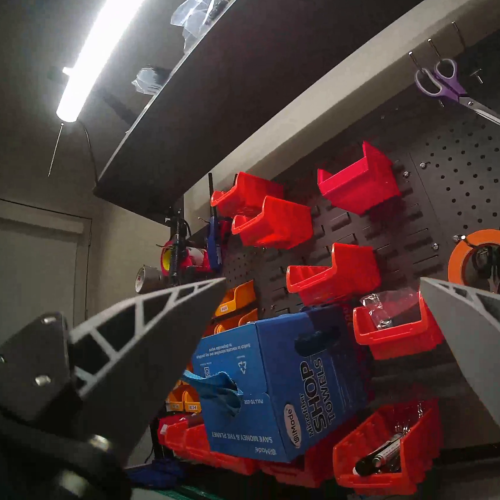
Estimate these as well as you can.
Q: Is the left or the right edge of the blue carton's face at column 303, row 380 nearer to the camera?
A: The left edge
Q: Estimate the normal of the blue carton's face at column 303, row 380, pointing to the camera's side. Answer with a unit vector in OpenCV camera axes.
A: [0.61, -0.31, -0.73]
